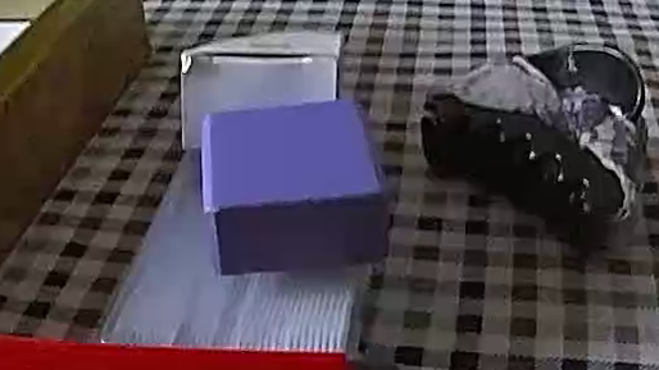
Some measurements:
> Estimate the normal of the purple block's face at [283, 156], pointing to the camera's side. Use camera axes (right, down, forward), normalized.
[-0.01, -0.78, -0.63]
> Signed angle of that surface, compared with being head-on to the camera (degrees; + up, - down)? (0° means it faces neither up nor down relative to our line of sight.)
53
